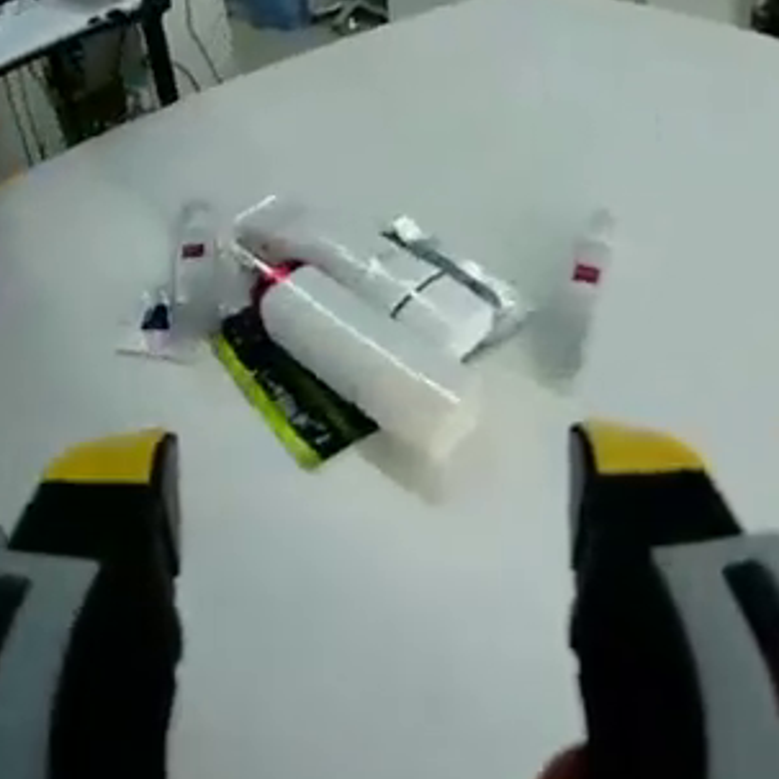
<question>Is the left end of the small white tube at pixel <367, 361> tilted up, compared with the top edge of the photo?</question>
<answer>Yes</answer>
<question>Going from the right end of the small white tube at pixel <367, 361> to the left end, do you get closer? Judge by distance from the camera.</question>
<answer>No</answer>
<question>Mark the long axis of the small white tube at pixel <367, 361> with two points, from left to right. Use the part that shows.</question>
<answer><270, 286> and <467, 433></answer>
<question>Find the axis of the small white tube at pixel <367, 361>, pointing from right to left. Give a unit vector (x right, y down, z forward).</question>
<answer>(-0.75, -0.57, 0.33)</answer>
